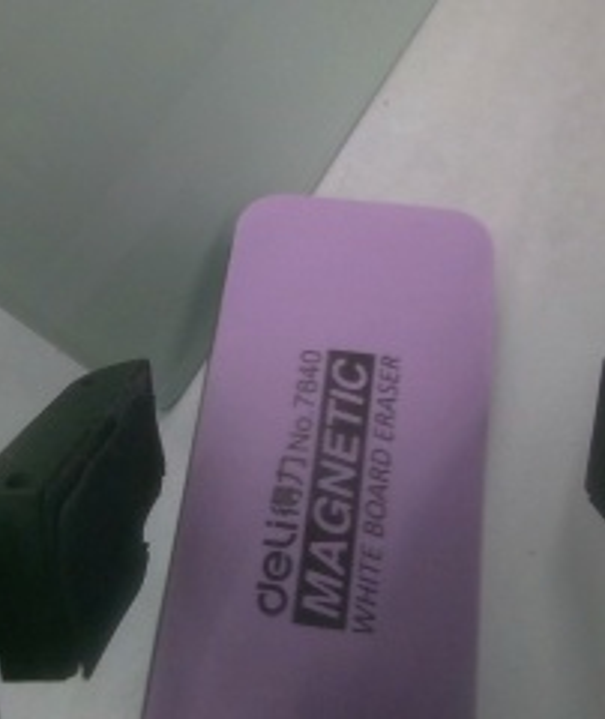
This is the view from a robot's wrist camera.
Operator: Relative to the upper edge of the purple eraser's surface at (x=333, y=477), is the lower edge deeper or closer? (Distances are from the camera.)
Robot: closer
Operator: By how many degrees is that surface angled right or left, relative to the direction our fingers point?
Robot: left by 1°
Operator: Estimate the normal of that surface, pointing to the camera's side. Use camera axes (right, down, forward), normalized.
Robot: [-0.03, -0.32, -0.95]
